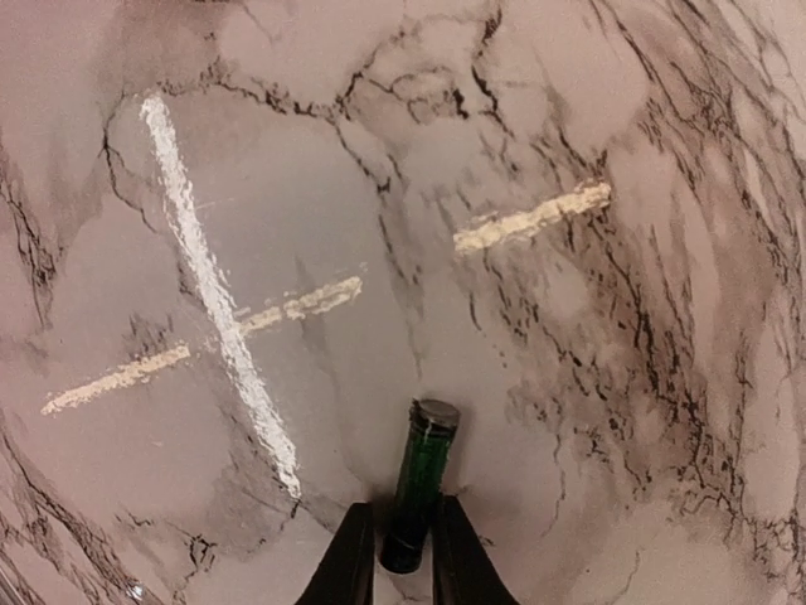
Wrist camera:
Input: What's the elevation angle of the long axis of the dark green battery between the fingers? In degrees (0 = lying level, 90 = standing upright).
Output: 0 deg
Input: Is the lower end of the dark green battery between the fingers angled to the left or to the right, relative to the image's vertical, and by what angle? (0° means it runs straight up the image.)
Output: Left by 14 deg
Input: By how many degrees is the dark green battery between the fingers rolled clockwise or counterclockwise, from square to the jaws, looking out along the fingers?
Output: CW by 11 deg
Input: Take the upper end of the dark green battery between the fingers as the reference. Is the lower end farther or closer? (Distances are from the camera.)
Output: Farther
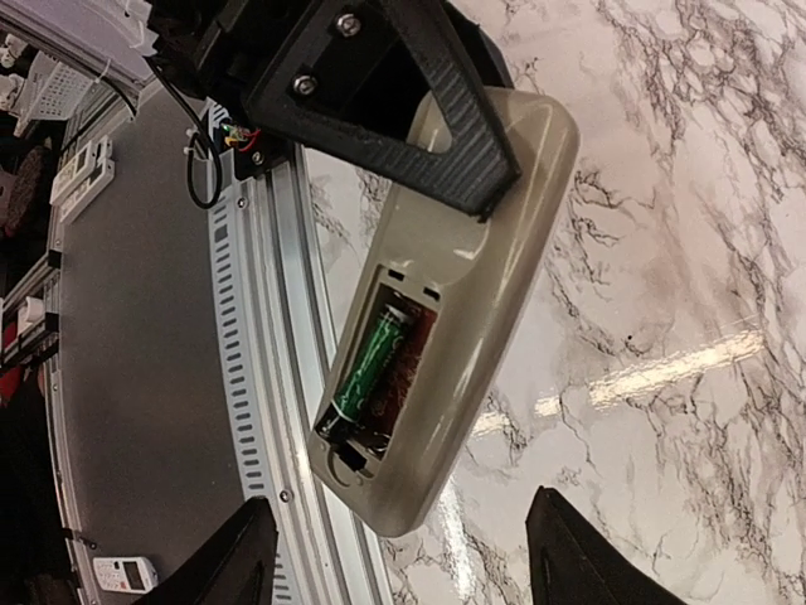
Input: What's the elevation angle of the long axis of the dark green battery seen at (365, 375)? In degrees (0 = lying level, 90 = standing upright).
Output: 5 deg
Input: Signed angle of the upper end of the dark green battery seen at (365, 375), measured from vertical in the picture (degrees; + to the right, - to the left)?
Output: 29
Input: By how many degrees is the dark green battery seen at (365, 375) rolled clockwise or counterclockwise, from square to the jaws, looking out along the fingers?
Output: CW by 30 deg
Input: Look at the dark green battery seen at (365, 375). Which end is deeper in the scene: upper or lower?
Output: Lower
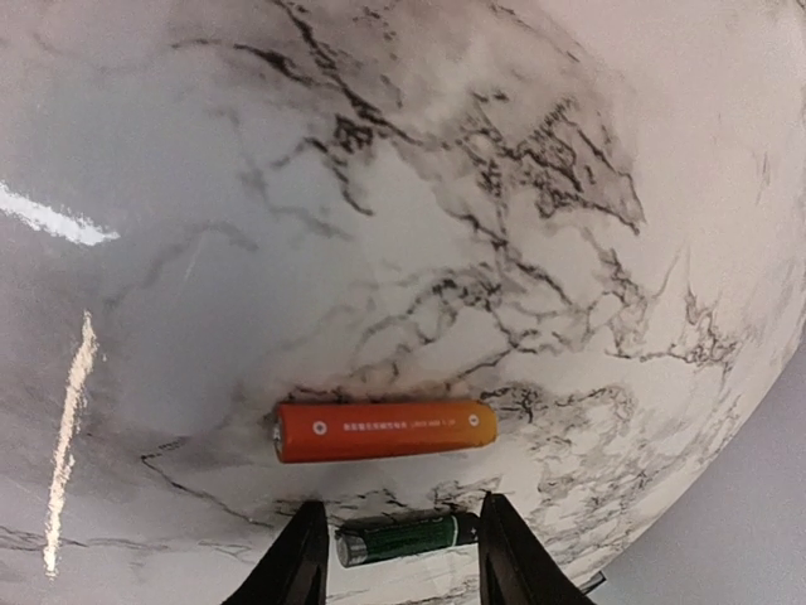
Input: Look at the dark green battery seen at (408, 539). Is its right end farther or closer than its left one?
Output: Farther
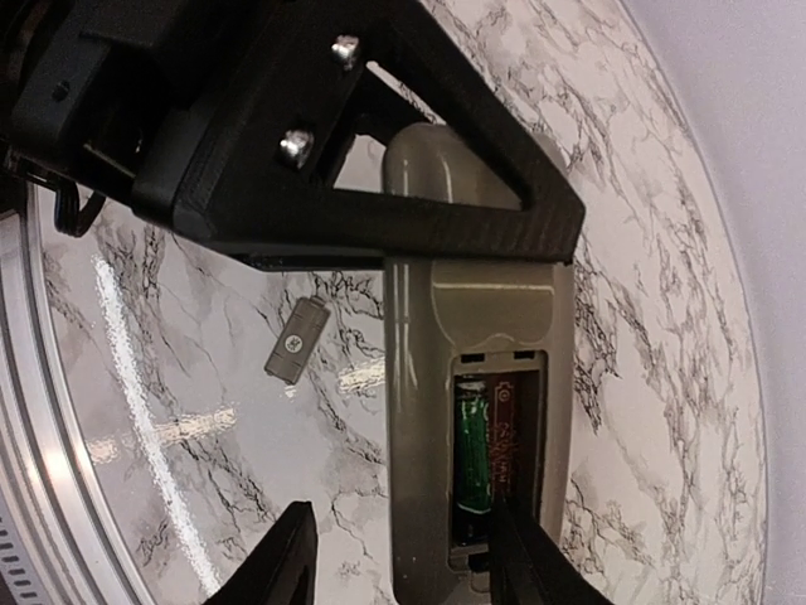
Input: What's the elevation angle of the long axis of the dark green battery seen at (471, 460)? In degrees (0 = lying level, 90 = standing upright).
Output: 7 deg
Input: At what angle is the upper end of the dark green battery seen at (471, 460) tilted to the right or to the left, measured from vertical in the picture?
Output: 0 deg
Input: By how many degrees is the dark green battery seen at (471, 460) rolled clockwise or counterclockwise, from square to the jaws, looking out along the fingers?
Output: CCW by 2 deg
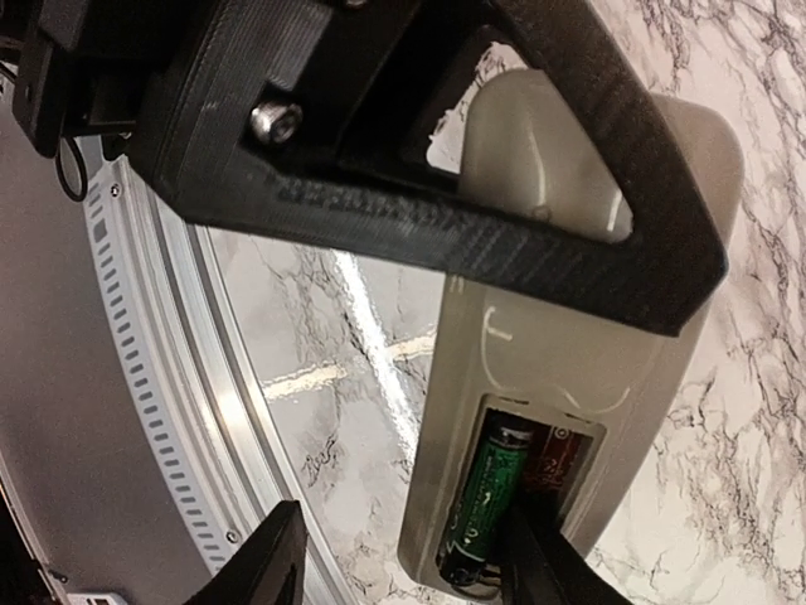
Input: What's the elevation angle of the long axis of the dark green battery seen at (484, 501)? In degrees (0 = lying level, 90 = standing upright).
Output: 8 deg
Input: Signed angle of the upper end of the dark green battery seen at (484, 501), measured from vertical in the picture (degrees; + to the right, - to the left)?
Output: 20
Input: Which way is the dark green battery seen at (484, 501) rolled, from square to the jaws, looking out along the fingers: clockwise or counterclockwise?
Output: CW
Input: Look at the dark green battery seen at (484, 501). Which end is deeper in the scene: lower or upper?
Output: Lower
